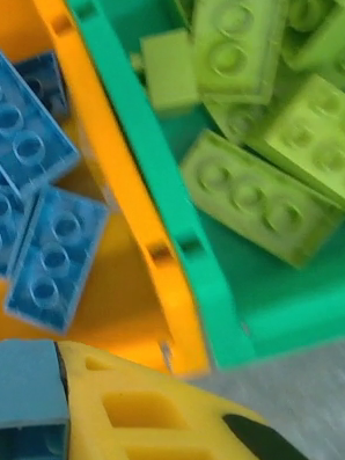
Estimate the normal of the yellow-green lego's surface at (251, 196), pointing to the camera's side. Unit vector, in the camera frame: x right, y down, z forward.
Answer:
(0.07, 0.07, -0.99)
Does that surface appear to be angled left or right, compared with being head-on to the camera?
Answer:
Right.
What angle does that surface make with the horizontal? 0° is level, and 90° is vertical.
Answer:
2°.
